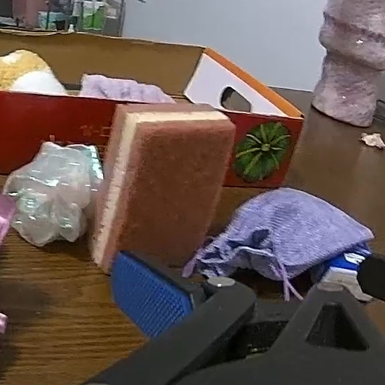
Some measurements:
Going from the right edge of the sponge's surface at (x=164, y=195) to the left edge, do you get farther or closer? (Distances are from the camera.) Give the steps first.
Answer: Normal (right, down, forward): x=0.54, y=0.48, z=-0.69
Result: Closer
